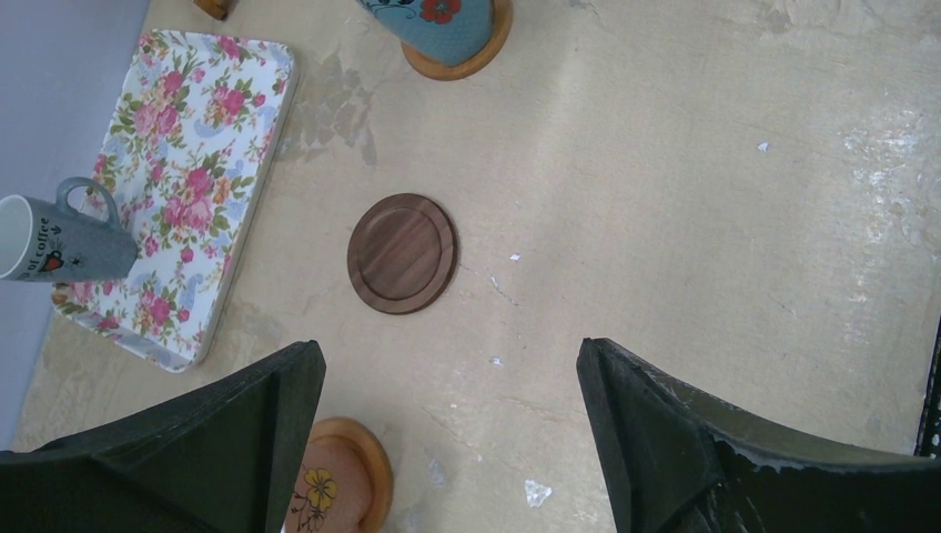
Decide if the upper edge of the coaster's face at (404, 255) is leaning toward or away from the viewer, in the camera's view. Away from the viewer
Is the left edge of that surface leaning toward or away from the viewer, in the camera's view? Away from the viewer
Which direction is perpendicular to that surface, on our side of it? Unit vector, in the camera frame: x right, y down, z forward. x=-0.36, y=-0.16, z=-0.92
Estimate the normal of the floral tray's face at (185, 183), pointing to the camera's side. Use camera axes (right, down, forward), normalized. x=-0.35, y=-0.15, z=-0.93
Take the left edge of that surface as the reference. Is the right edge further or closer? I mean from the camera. Closer
